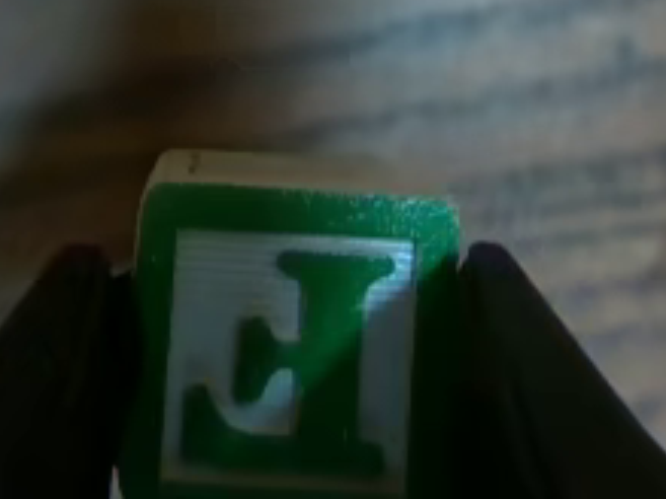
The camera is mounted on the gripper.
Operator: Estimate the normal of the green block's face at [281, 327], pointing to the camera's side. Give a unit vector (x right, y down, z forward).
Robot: [0.05, 0.17, -0.98]
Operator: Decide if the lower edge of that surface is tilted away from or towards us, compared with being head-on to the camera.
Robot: Away
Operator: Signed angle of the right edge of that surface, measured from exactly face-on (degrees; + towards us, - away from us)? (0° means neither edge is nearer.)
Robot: 0
